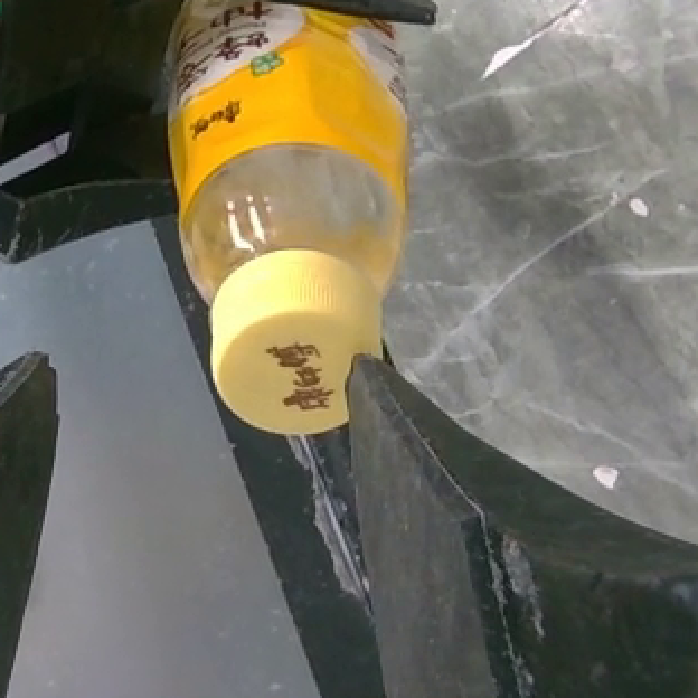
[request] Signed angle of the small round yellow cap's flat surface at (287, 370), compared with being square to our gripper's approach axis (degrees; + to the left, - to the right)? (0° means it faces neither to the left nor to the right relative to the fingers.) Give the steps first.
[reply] Normal (right, down, forward): (0.01, 0.55, -0.84)
Fingers: (-0.07, -0.83, 0.56)
Result: 6
